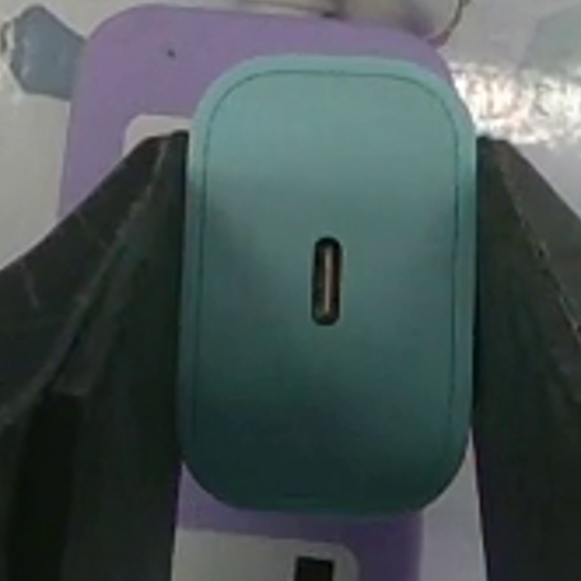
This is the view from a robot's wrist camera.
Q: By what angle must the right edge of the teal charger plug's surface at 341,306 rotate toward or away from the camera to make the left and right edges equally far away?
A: Turn it 3 degrees toward the camera.
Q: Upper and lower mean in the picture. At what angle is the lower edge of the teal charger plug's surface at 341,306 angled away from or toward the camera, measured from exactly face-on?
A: 11 degrees away.
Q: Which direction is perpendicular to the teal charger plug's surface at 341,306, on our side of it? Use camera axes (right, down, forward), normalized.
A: x=0.02, y=0.18, z=-0.98
